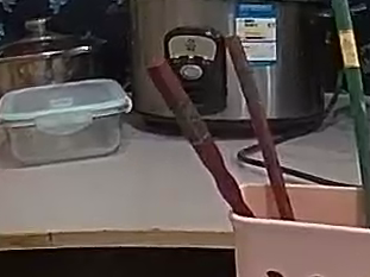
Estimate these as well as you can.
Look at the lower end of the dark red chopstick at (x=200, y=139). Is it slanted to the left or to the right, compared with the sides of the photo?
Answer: Right
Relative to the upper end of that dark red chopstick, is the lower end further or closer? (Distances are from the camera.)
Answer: Further
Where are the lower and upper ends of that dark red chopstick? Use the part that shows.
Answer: (x=245, y=219) and (x=153, y=61)
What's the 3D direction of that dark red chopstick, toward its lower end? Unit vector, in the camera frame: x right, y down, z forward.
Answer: [0.44, 0.80, 0.41]
